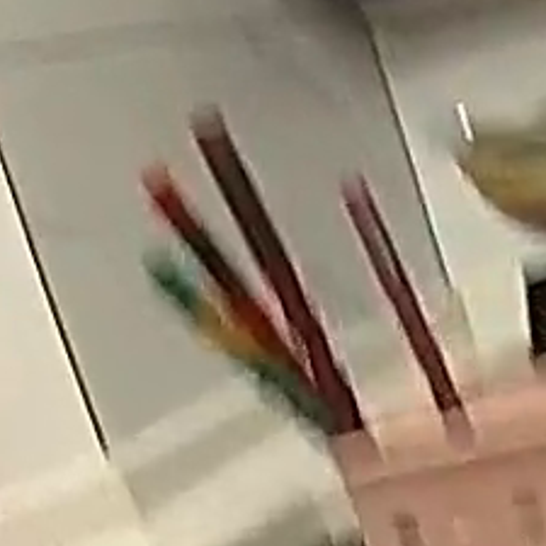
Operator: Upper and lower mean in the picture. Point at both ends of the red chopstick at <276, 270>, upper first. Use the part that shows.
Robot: <201, 109> and <354, 432>
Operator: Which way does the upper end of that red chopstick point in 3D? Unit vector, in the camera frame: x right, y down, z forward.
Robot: x=-0.44, y=-0.90, z=0.02
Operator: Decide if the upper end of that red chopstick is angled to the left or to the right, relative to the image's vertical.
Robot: Left.
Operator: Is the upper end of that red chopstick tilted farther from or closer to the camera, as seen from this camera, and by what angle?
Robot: Farther by 1 degree.
